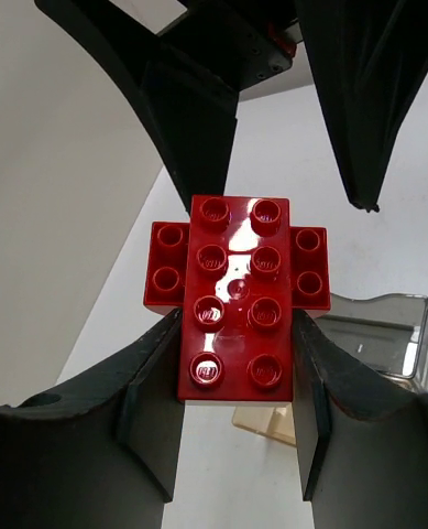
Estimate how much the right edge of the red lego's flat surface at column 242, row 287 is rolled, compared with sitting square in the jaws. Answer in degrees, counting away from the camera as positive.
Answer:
1
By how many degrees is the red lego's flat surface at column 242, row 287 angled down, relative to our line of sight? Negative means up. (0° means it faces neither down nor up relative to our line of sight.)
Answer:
-22
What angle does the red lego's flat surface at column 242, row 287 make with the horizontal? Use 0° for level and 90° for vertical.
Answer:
30 deg.
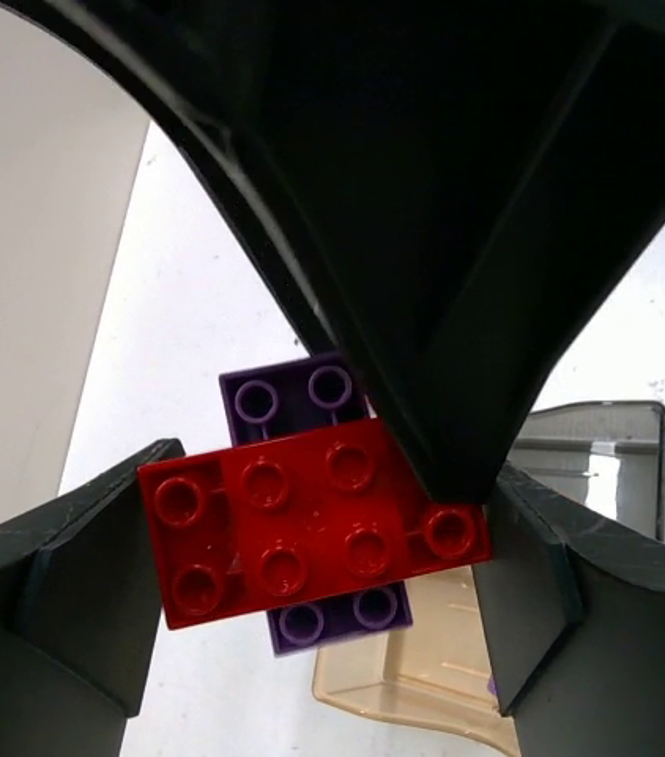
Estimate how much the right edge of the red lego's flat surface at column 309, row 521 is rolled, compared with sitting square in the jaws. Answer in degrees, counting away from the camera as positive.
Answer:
3
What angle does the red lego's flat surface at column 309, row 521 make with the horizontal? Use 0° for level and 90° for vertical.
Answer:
40 deg.
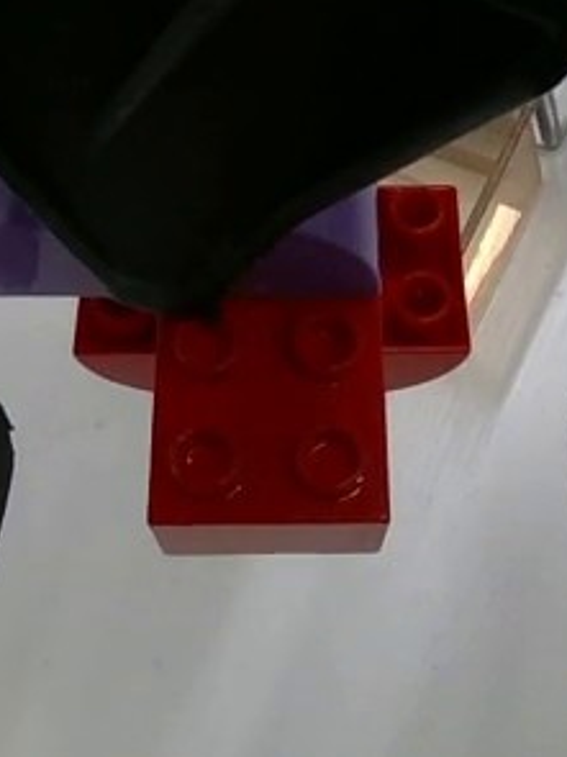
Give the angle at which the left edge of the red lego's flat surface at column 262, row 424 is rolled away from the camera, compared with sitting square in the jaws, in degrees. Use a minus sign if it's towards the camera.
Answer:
4
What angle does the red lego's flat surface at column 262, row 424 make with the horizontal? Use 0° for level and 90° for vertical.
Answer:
14 deg.
